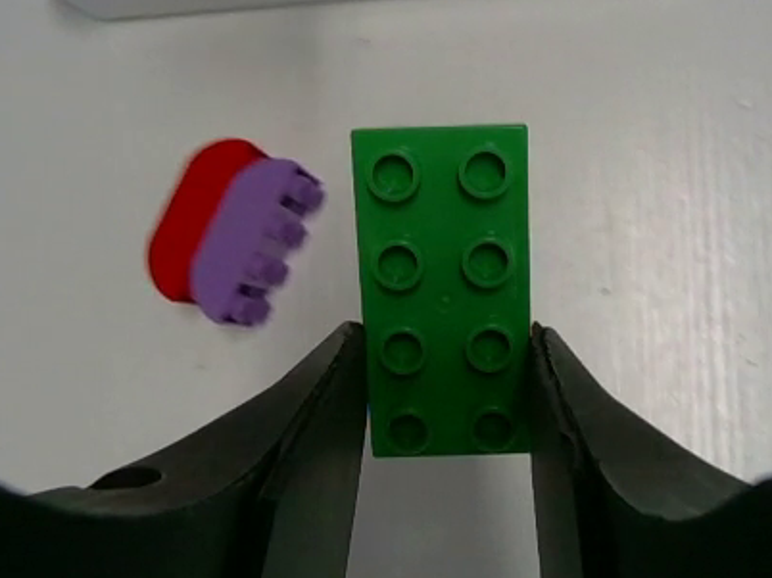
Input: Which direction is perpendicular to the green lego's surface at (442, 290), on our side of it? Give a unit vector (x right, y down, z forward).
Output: (-0.05, 0.17, -0.98)
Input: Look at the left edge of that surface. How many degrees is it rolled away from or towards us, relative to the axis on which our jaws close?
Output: 4° towards.
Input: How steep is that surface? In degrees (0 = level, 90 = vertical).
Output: 18°.
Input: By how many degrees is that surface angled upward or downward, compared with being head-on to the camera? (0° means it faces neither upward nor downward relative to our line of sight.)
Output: 10° down.
